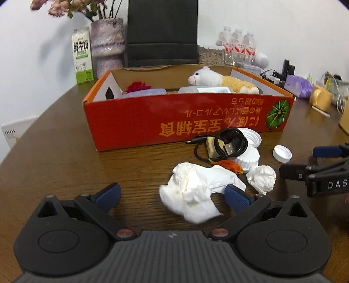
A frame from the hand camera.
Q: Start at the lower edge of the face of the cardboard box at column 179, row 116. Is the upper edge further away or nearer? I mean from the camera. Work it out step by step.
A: Normal (right, down, forward): (0.23, 0.61, -0.76)
Result: nearer
